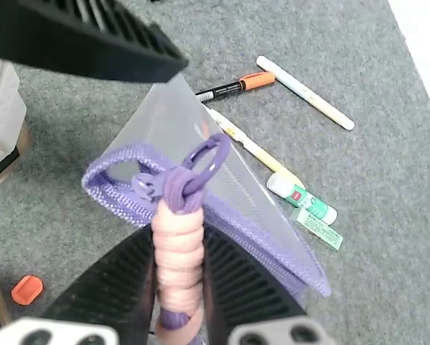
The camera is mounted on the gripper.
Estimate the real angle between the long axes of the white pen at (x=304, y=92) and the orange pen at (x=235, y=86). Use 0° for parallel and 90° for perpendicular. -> 54°.
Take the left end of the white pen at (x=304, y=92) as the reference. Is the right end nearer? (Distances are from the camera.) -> No.
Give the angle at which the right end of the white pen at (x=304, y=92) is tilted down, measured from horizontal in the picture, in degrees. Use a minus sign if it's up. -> 37
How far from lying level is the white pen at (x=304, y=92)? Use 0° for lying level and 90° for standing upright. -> 0°.
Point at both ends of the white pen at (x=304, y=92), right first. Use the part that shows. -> (x=352, y=128) and (x=257, y=57)
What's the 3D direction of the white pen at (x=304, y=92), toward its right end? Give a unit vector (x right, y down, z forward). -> (0.82, 0.53, 0.20)
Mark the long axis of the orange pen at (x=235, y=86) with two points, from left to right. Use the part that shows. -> (x=197, y=98) and (x=274, y=74)
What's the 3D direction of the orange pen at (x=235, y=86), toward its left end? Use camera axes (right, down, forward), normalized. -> (-0.86, 0.36, -0.37)
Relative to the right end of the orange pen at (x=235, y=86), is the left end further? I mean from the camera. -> No.
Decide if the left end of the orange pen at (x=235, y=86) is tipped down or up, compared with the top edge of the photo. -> Down.
